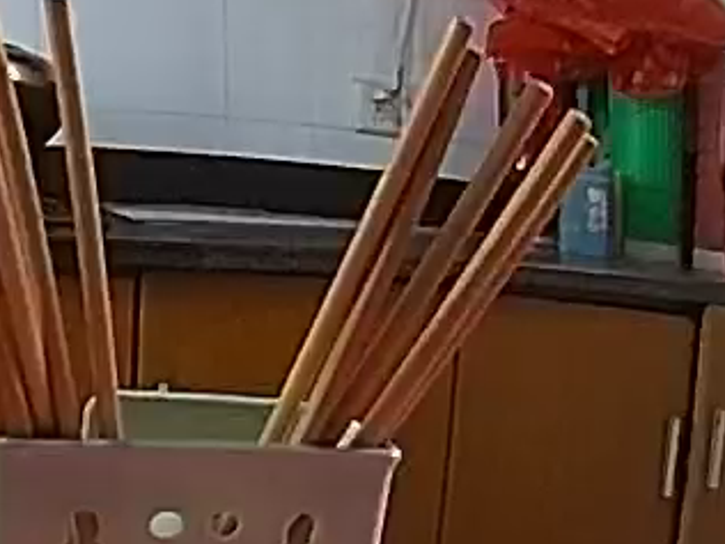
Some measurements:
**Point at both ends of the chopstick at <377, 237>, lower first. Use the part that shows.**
<274, 447> and <473, 26>

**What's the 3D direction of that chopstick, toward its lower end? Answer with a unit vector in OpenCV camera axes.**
[-0.43, 0.84, 0.32]

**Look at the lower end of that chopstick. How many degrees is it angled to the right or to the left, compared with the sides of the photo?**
Left by 25 degrees

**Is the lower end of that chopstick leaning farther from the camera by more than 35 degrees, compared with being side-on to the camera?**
No

